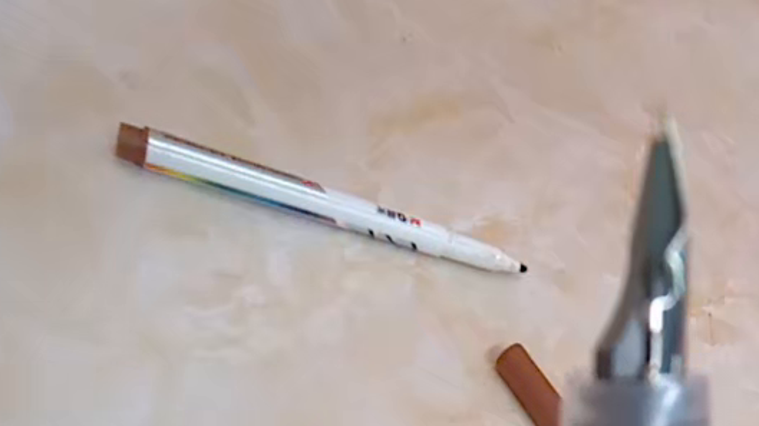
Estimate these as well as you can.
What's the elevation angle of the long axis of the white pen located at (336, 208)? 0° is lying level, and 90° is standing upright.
1°.
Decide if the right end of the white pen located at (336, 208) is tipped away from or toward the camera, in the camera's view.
Away.
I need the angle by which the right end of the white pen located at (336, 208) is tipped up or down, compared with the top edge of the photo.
18° down.
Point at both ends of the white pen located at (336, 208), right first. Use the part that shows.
(526, 270) and (117, 137)
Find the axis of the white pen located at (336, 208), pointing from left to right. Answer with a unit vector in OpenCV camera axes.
[0.93, 0.25, 0.26]
